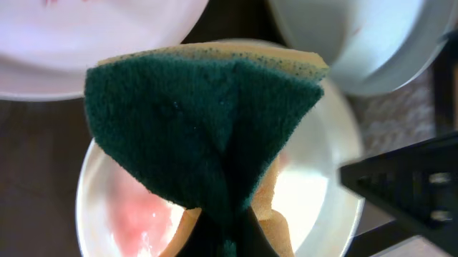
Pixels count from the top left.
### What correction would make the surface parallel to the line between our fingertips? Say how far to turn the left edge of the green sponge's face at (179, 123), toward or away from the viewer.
Turn it 1 deg away from the viewer

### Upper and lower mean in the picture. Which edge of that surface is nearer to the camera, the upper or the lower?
The upper edge

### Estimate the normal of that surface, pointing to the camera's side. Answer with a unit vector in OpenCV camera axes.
(0.01, 0.23, -0.97)

